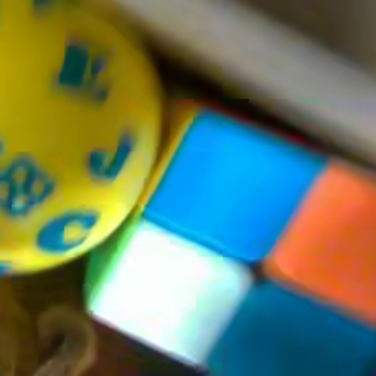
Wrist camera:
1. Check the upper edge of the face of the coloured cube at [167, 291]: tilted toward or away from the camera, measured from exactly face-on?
Toward.
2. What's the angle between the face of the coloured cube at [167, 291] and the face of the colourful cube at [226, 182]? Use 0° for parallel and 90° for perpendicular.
2°.
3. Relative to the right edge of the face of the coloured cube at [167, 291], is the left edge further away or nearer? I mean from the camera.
Nearer.
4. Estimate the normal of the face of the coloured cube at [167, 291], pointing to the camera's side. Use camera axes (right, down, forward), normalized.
[0.18, 0.29, -0.94]
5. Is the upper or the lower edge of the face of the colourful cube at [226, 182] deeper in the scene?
Lower.
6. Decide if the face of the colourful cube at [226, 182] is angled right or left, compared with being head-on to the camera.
Right.
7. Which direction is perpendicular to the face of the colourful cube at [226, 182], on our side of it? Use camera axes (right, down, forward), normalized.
[0.21, 0.29, -0.93]
